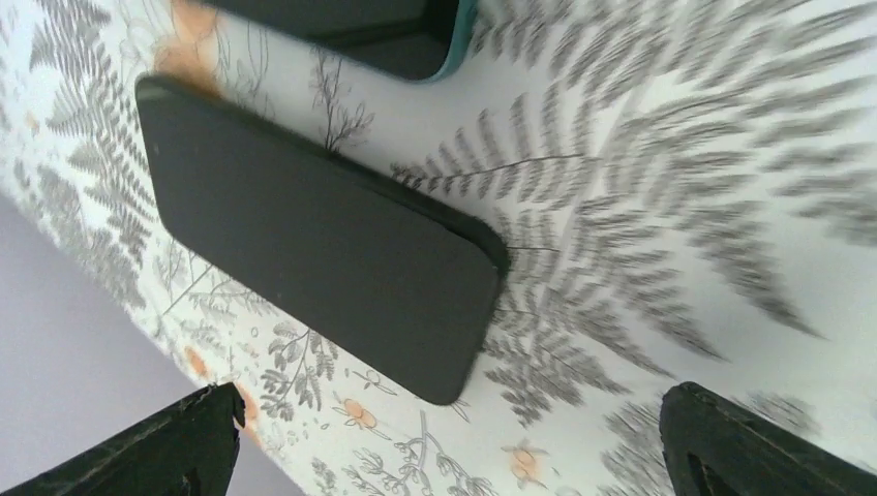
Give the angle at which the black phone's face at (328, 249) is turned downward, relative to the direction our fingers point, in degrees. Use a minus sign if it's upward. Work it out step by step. Normal (right, down, forward): (-0.49, 0.43, -0.76)
Fingers: (0.02, -0.42, 0.91)
Result: 4
